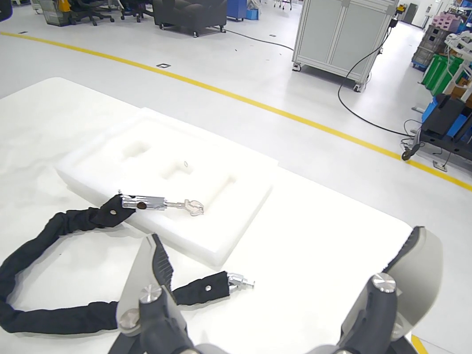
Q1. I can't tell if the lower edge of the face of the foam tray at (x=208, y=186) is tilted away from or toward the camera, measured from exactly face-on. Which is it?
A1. Toward.

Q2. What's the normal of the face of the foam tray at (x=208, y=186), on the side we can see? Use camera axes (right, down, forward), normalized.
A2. x=0.00, y=-0.75, z=-0.66

